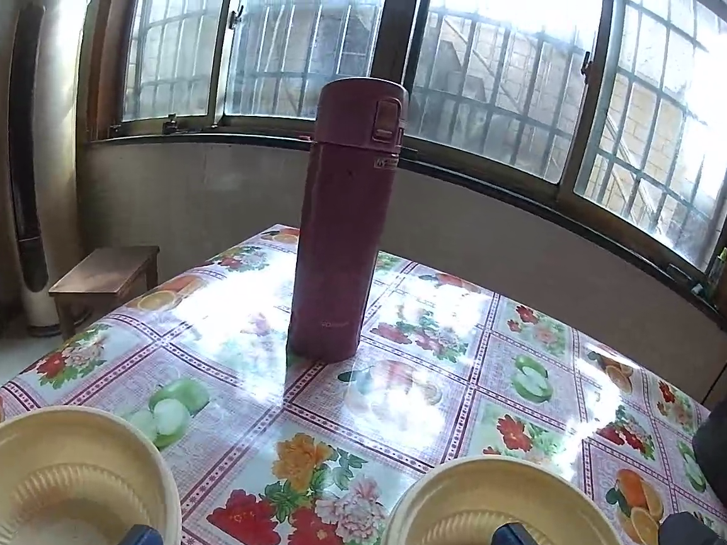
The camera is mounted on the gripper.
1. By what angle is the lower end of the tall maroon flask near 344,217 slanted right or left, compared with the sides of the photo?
Left by 9°.
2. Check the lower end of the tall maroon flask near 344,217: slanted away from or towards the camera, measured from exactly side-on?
Away from the camera.
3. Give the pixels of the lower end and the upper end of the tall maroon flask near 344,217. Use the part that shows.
322,360 and 368,77
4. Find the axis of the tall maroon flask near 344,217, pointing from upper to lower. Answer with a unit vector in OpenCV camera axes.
x=-0.18, y=0.90, z=0.39
